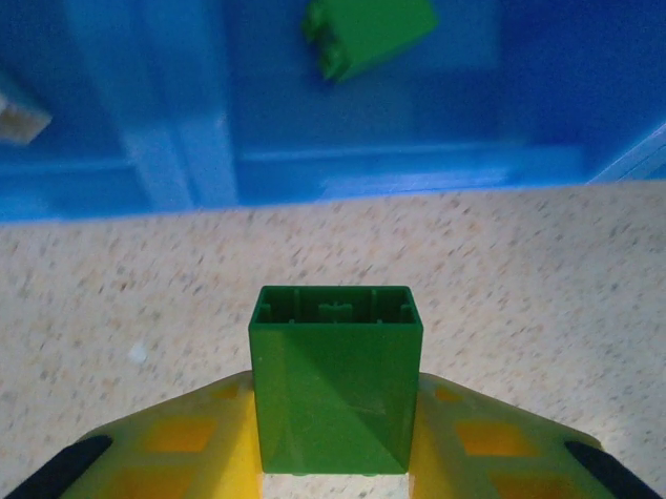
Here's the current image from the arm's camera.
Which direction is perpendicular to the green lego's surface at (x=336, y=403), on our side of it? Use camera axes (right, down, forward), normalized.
x=0.00, y=0.31, z=-0.95

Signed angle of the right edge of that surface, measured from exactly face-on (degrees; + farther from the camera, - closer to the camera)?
1

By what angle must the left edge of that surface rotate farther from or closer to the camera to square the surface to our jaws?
turn it farther from the camera by 1°

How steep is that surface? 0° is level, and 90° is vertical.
14°

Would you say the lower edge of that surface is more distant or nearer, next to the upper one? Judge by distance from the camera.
more distant

